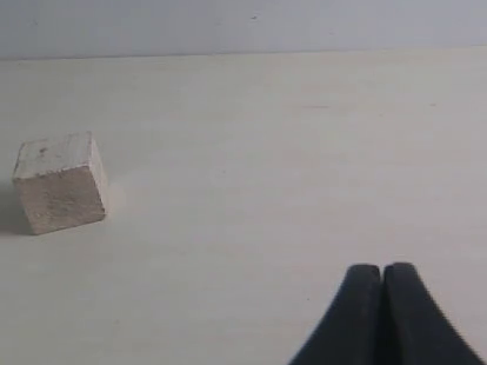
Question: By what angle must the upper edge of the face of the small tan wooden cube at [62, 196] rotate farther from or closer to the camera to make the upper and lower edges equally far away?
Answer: turn it 35° farther from the camera

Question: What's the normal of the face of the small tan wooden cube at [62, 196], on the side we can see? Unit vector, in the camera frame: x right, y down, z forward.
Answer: x=0.16, y=0.56, z=-0.81

